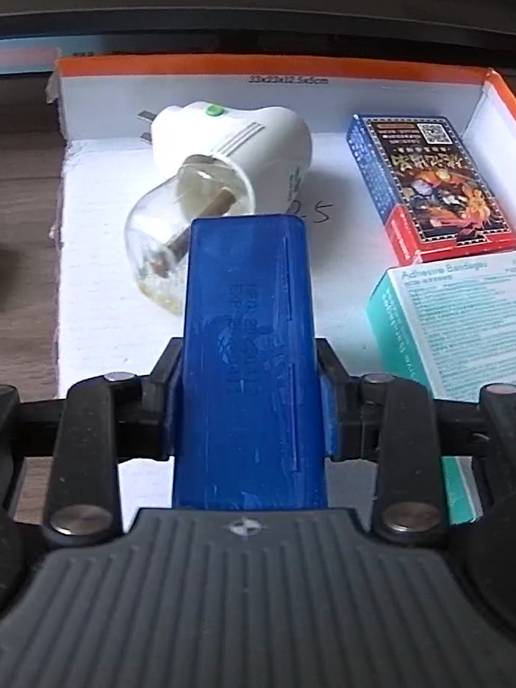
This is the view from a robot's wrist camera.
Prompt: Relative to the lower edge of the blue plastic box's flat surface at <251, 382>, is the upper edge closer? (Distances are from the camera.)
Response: No

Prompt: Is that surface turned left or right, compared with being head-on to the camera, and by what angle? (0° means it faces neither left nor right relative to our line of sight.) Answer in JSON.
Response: {"direction": "left", "degrees": 2}

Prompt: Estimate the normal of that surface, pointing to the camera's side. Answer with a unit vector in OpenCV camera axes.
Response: (-0.02, -0.46, -0.89)

